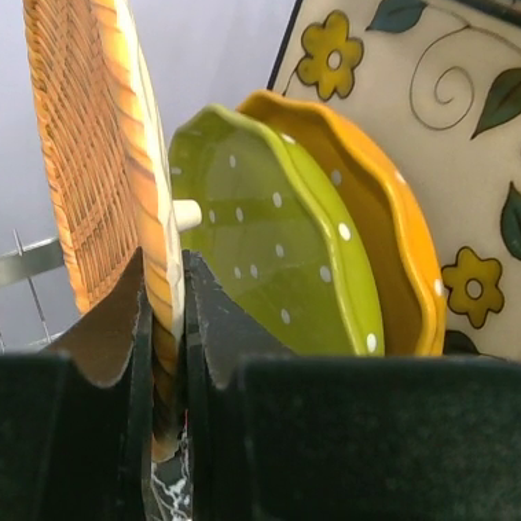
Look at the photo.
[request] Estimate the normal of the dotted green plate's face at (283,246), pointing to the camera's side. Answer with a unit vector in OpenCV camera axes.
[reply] (-0.90, 0.25, -0.36)
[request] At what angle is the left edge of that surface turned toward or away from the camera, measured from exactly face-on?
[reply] 66 degrees away
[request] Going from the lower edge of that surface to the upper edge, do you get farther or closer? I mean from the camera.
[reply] closer
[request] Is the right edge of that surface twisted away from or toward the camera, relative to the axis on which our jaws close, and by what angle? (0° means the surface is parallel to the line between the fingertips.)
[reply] 70 degrees toward
